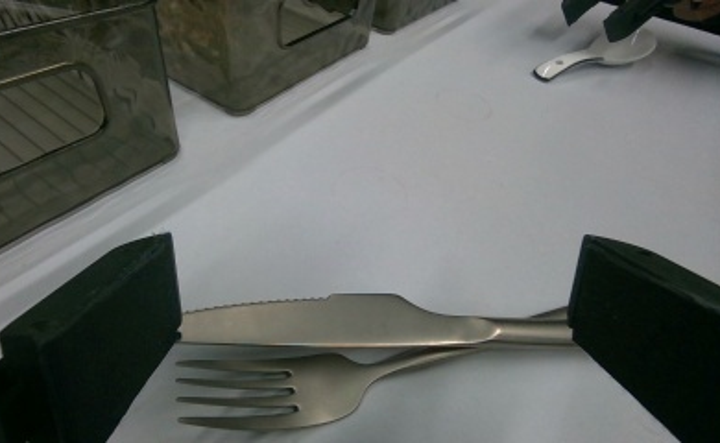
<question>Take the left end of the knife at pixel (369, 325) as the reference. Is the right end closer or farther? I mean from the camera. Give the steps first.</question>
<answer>Ends: right (571, 331); left (181, 319)
Axis, left to right (right, down, forward): x=0.96, y=0.08, z=0.25
Result: farther</answer>
